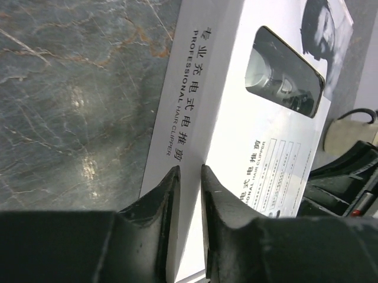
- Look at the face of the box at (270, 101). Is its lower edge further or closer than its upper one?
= further
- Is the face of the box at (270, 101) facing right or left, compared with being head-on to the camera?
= right
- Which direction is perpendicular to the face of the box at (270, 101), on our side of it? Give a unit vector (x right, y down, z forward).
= (0.66, 0.25, -0.71)
